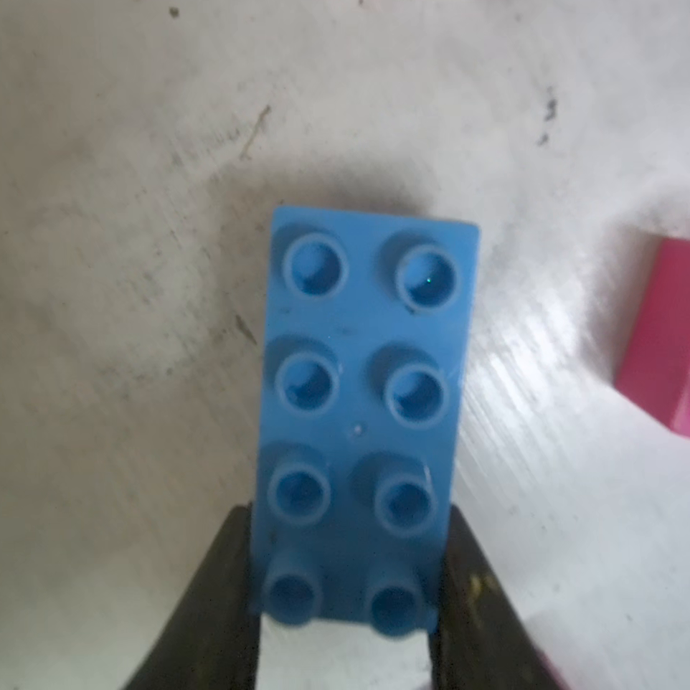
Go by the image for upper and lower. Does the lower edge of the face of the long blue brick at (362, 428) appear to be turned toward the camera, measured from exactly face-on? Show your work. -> Normal (right, down, forward): [-0.03, 0.28, -0.96]
Result: No
